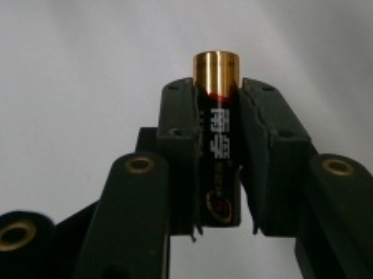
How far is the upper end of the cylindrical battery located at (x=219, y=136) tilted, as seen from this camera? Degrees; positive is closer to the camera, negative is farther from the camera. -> -15
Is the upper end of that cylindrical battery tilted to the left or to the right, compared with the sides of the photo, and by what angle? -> Left by 1 degree.
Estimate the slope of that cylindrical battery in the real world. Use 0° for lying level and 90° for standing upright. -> 4 degrees.
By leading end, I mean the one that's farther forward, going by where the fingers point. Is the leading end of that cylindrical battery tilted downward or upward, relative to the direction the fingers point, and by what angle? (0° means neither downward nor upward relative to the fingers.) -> Up by 49 degrees.
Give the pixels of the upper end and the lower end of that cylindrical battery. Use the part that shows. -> (x=217, y=51) and (x=221, y=227)
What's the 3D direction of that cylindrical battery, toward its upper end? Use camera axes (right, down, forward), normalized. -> [0.01, -0.97, 0.24]
